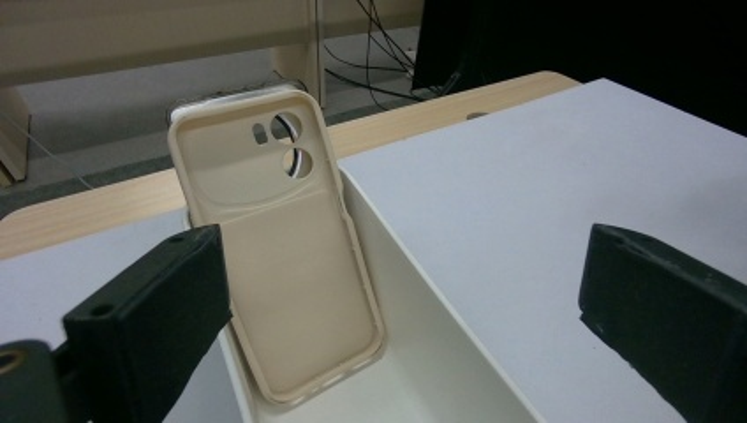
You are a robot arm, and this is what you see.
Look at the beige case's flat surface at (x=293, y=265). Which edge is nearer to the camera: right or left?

The left edge.

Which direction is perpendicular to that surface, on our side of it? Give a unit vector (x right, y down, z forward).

x=0.40, y=0.06, z=-0.92

